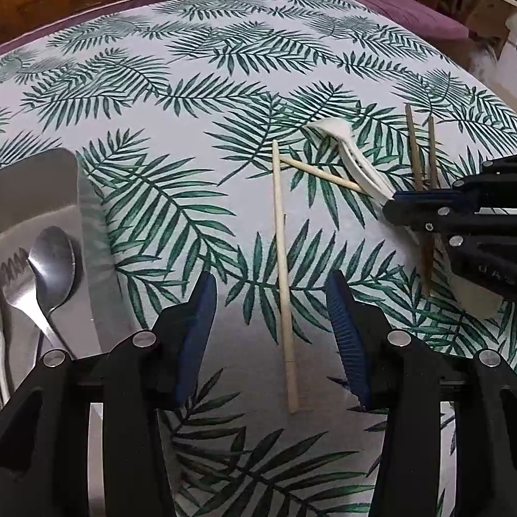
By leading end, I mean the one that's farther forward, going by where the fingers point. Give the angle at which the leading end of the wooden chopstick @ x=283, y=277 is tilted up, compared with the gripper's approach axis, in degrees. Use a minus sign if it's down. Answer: 38
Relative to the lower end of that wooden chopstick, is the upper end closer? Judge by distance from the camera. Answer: No
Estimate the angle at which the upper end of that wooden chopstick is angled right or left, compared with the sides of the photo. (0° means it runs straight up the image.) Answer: 4° left
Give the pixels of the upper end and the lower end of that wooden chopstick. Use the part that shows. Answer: x=273, y=140 and x=292, y=413
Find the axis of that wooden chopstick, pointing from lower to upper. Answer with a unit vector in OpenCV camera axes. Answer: x=-0.02, y=-0.89, z=0.45
